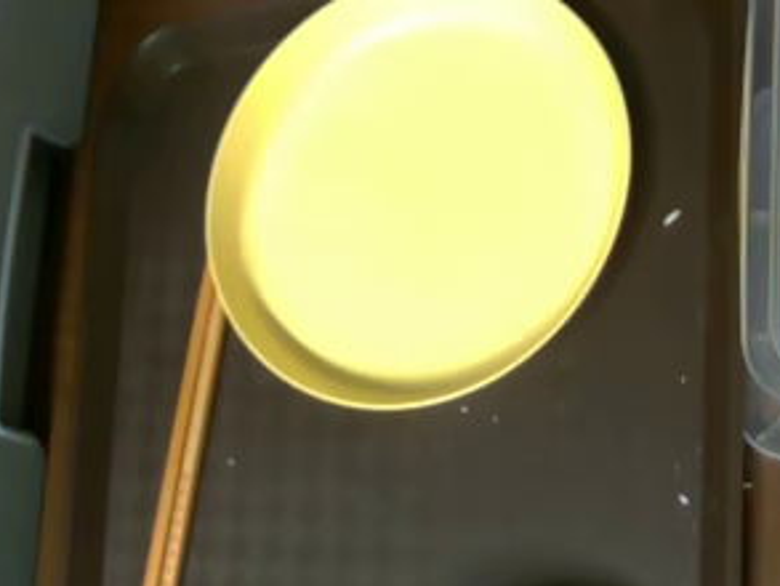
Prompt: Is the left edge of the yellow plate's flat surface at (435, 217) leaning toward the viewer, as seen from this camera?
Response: No

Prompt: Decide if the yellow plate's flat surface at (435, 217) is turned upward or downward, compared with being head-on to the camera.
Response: Upward

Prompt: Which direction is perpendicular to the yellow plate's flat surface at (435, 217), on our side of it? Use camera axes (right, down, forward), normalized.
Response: [-0.40, -0.26, -0.88]

